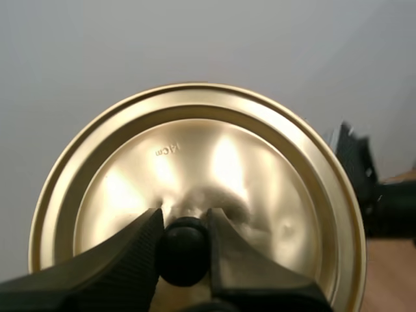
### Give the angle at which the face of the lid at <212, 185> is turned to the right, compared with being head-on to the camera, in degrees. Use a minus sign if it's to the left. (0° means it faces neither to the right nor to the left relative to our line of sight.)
-3

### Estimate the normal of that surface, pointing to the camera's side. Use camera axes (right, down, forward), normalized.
x=-0.07, y=-0.16, z=-0.99

